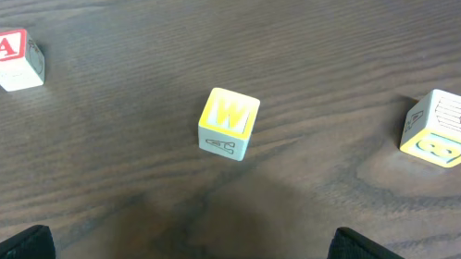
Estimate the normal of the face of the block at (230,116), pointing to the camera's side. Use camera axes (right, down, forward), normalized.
(0.05, -0.43, -0.90)
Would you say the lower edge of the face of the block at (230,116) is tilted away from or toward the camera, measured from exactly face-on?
Toward.
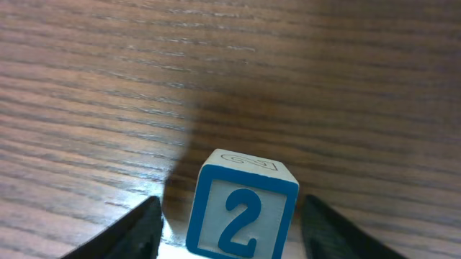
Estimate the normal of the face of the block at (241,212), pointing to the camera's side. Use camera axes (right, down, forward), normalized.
(-0.05, 0.07, -1.00)
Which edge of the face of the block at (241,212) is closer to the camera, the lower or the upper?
Upper.
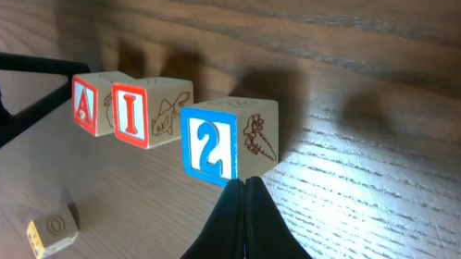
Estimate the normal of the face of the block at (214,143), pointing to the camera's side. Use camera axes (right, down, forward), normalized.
(-0.62, 0.22, -0.75)
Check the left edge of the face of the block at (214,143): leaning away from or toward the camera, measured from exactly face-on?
Away.
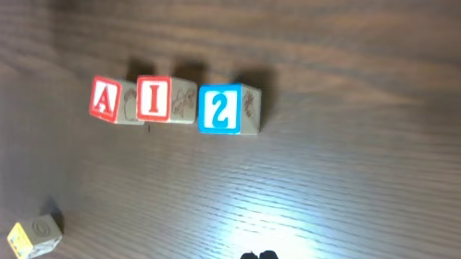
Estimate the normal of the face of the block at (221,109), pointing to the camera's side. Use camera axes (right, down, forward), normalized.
(-0.47, 0.00, -0.88)
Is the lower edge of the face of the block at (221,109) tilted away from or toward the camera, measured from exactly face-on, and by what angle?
Toward by 4 degrees.
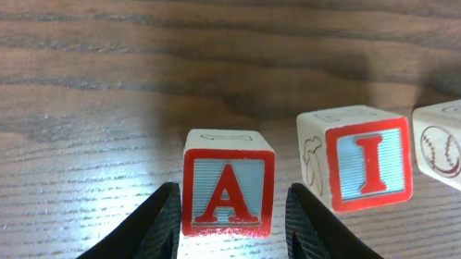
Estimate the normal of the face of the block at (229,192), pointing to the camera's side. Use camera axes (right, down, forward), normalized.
(0.11, 0.14, -0.99)
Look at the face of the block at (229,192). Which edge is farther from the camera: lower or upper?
Lower.
